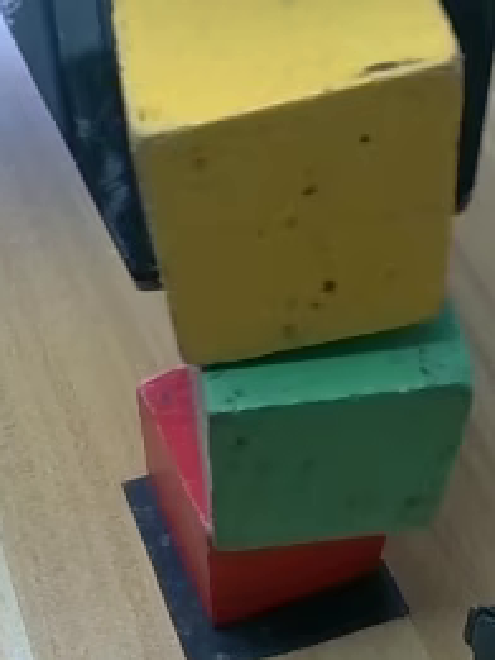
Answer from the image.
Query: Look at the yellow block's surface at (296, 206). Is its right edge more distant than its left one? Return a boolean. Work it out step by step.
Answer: Normal (right, down, forward): x=0.13, y=0.62, z=-0.78
Result: True
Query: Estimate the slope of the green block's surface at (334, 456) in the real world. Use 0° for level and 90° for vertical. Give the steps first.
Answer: Normal (right, down, forward): x=0.11, y=0.68, z=-0.72
Up: x=-0.01, y=-0.68, z=-0.73
Result: 86 deg
